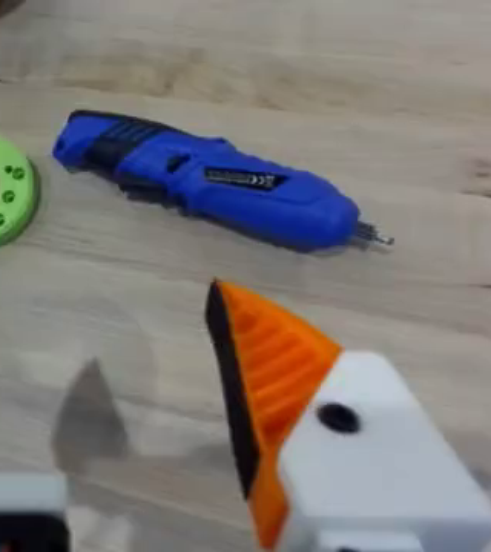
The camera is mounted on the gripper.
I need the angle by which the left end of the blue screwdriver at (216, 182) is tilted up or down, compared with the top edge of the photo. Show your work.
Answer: Ends: left (61, 127); right (391, 245)
Result: 20° up.
